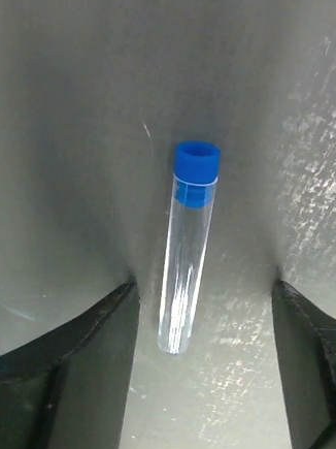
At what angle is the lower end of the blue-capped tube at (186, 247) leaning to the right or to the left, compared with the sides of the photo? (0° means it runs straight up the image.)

8° left

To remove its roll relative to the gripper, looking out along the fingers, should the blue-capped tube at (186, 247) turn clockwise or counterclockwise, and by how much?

turn it 8° CCW

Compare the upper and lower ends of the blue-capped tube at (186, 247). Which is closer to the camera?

upper

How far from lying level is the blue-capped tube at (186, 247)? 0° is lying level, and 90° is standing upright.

5°

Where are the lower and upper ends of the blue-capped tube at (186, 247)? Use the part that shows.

(171, 353) and (200, 141)

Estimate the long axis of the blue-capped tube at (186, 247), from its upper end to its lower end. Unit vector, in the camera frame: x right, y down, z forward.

(-0.08, 0.80, 0.60)

